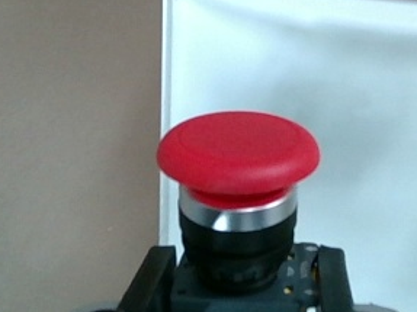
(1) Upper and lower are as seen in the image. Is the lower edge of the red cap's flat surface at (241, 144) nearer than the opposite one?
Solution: yes
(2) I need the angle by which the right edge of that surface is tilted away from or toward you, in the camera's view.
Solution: 3 deg away from me
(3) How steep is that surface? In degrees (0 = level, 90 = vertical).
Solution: 89 deg
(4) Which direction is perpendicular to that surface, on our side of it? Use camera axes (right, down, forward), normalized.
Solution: (0.00, -0.87, -0.50)
